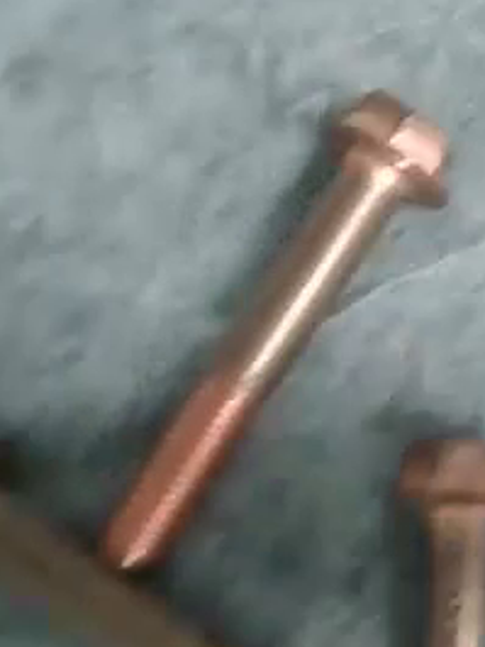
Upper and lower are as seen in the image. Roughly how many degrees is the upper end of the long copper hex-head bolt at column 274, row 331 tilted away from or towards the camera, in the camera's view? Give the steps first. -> Ends: upper column 420, row 115; lower column 115, row 566
Axis, lower to upper (right, down, forward): [0.53, -0.85, -0.01]
Result: 0°
